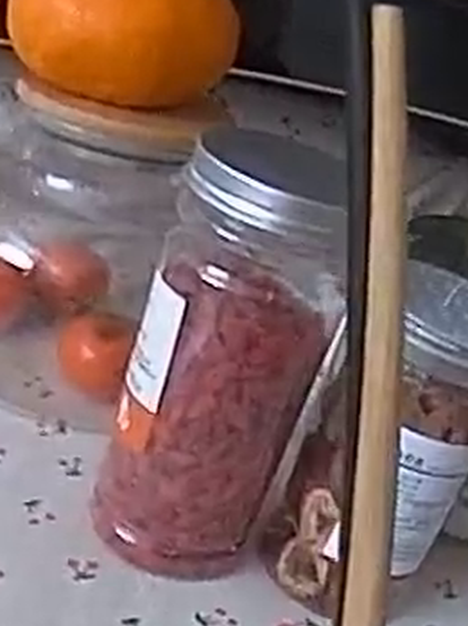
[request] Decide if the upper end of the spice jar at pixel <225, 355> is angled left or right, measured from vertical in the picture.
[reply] right
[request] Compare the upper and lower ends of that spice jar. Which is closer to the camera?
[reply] upper
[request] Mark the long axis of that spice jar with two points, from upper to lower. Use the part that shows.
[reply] <287, 140> and <160, 573>
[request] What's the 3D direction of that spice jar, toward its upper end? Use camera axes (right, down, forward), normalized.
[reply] [0.26, -0.88, -0.39]
